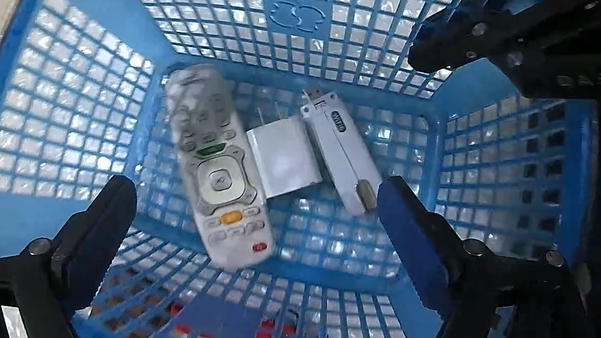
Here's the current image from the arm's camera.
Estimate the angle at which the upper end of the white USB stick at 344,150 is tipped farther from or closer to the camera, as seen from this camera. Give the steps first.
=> Ends: upper 314,90; lower 371,210
Axis, lower to upper (right, down, forward): (-0.40, -0.91, 0.09)
Result: farther by 5°
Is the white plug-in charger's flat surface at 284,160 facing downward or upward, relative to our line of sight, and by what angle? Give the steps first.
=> Normal (right, down, forward): (0.05, -0.10, -0.99)
Result: up by 7°
